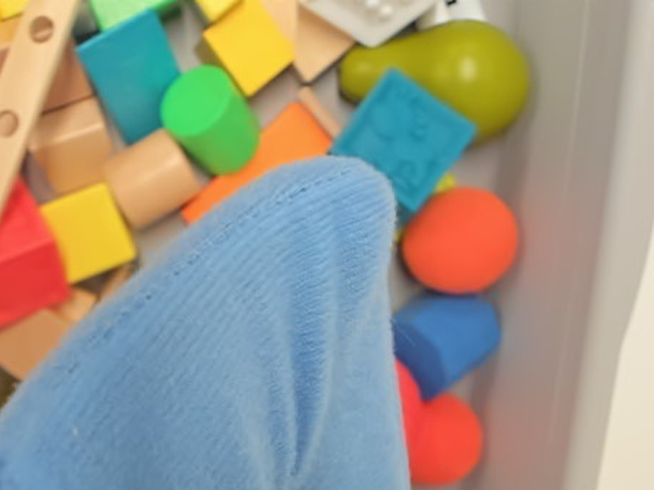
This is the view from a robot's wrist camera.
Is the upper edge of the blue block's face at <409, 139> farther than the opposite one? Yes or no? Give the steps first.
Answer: Normal (right, down, forward): [0.16, -0.26, -0.95]
Result: yes
